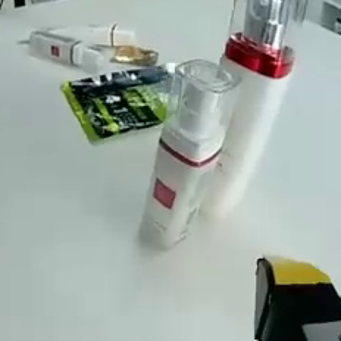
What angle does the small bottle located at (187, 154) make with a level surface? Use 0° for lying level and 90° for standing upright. 84 degrees
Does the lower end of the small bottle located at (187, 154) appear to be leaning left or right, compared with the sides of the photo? left
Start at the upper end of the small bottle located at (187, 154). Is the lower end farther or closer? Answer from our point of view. farther
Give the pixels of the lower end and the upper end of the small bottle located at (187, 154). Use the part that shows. (158, 245) and (209, 61)
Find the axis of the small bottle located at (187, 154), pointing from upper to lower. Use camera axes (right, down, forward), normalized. [-0.20, 0.78, 0.60]
